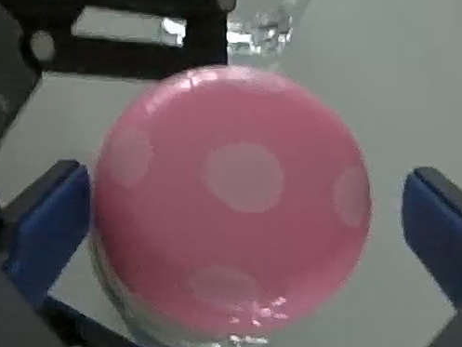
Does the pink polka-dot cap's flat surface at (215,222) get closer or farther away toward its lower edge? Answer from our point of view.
Farther away

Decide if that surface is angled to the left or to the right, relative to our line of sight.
Left

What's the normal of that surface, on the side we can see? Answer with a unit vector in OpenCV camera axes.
(-0.19, 0.26, -0.95)

